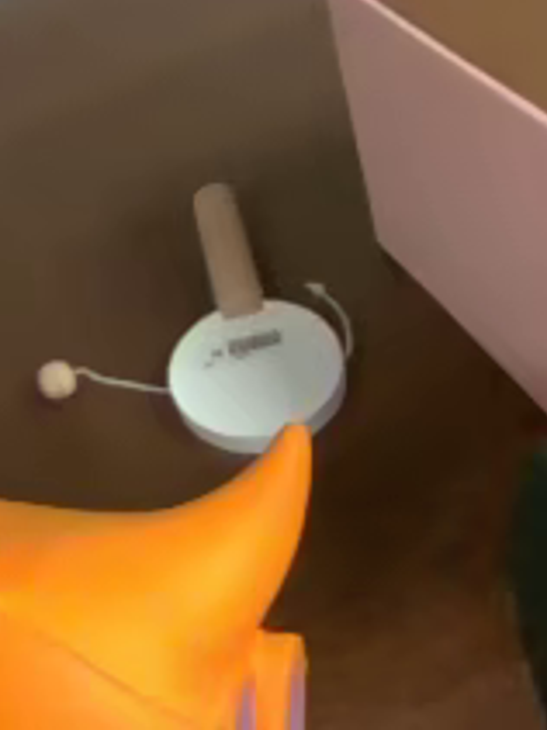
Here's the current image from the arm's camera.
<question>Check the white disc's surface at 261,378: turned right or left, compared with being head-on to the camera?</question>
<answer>left</answer>
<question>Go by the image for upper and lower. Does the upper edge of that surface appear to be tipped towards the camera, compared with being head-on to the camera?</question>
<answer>no</answer>
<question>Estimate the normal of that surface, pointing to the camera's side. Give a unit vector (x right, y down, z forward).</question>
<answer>(-0.23, -0.64, -0.73)</answer>
